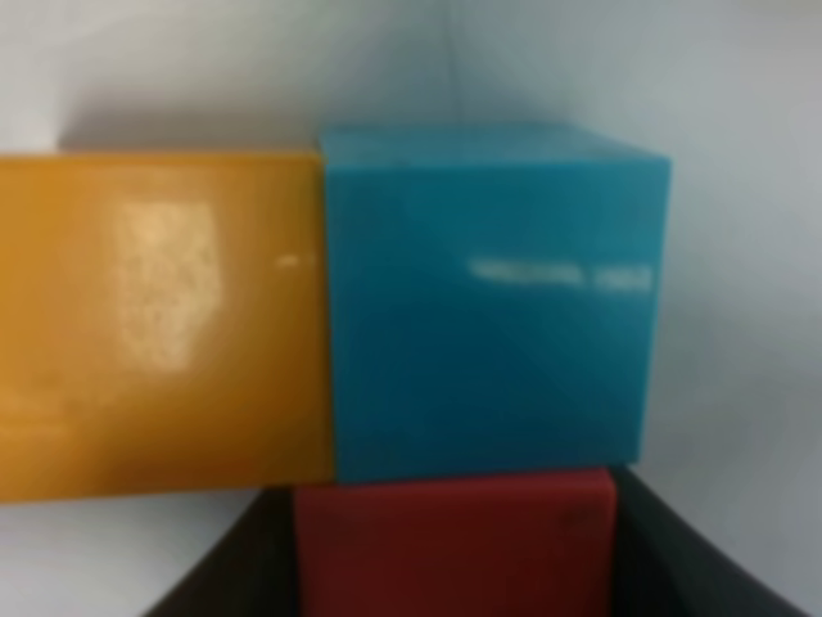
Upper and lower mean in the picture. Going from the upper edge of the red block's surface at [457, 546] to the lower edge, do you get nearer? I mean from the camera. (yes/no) No.
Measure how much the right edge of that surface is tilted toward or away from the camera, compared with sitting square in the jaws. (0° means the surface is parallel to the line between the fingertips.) Away by 3°.
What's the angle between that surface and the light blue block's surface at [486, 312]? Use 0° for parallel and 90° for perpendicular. 3°.
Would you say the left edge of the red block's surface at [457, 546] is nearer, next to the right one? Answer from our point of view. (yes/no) Yes.
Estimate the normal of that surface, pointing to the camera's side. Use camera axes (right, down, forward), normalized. (0.08, 0.32, -0.94)
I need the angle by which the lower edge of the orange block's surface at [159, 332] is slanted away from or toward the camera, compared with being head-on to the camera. Away by 17°.
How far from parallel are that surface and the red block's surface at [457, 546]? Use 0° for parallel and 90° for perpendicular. 5°.
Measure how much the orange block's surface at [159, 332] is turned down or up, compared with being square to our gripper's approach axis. Up by 8°.
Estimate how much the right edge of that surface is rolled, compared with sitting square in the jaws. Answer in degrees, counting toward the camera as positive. -5
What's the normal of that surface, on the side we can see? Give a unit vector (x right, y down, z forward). (0.11, 0.25, -0.96)
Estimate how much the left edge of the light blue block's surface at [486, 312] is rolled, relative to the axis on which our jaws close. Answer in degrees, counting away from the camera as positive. -6
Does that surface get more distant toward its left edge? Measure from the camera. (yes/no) No.
